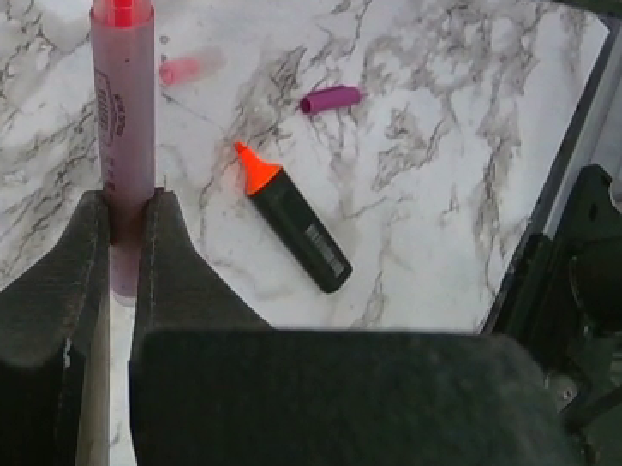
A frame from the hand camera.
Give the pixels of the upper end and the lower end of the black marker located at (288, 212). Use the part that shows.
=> (237, 143) and (342, 286)
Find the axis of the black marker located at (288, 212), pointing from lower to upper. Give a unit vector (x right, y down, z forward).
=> (-0.56, -0.78, -0.28)
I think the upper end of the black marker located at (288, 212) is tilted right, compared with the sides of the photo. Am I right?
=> No.
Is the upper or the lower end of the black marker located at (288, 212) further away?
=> Lower.
